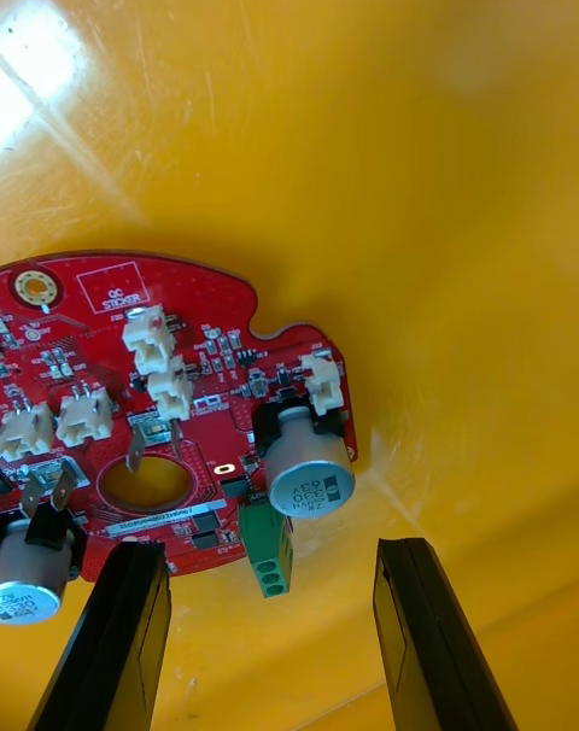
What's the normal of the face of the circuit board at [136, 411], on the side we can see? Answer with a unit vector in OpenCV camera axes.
[0.12, 0.53, -0.84]
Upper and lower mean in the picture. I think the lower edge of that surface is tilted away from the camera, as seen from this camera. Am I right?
Yes.
